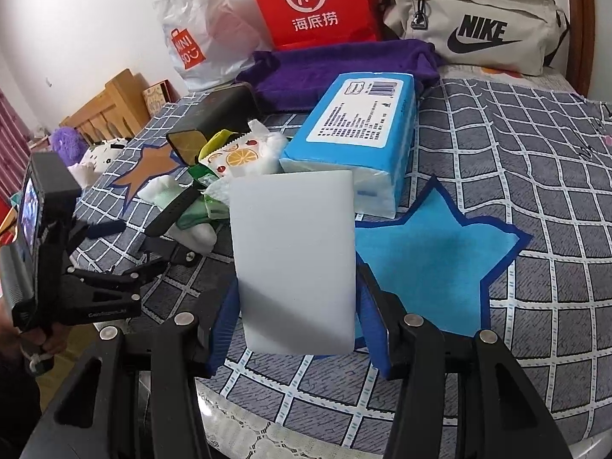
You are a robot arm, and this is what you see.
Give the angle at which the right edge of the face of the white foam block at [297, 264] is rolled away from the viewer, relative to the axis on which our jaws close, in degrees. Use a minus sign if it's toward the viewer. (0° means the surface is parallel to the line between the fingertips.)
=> -9
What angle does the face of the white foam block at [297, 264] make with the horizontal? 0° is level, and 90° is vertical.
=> 39 deg.
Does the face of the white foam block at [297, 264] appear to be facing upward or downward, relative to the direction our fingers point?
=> Upward.
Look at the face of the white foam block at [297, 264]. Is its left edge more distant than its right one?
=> Yep.
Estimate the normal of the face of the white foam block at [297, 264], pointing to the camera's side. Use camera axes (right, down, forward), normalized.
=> [-0.13, 0.05, -0.99]
